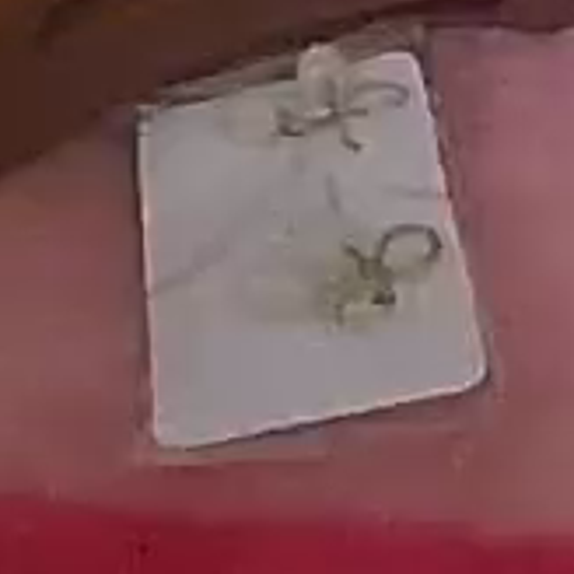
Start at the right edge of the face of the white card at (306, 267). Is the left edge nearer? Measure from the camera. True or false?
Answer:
false
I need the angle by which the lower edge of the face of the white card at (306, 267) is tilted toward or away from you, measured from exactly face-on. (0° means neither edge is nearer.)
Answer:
toward by 44°
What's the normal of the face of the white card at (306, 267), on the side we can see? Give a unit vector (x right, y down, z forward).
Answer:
x=-0.22, y=-0.68, z=-0.70
